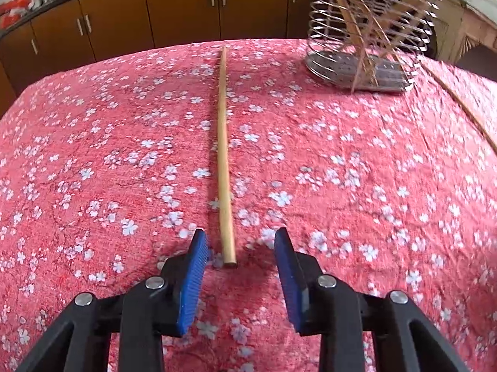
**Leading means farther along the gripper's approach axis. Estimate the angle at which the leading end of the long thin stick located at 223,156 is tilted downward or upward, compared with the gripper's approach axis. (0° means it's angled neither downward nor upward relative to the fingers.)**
upward by 36 degrees

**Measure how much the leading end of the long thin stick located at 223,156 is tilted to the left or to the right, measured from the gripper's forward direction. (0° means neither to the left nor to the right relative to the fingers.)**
to the left by 5 degrees

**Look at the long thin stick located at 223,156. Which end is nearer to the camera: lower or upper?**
the lower end

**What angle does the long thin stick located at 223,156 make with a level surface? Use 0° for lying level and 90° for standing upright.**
0 degrees

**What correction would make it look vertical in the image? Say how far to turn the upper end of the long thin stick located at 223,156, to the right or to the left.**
turn it to the right by 1 degree

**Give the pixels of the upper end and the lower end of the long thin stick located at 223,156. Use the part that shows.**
222,46 and 227,267

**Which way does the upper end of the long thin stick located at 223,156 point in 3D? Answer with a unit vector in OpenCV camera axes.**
[-0.08, -0.81, 0.58]

